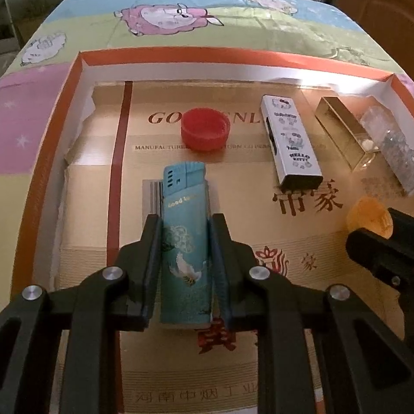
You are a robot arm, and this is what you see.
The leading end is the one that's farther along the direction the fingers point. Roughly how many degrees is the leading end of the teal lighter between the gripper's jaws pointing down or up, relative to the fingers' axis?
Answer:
41 degrees up.
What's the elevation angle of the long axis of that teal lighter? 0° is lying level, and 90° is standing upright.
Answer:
6 degrees.
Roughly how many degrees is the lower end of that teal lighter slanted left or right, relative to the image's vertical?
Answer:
1 degree right.
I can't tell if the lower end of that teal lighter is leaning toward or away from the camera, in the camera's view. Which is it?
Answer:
Toward.
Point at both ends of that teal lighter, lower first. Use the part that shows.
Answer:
(185, 329) and (184, 161)
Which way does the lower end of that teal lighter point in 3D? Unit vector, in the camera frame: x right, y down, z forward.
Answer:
(0.05, 0.93, -0.37)
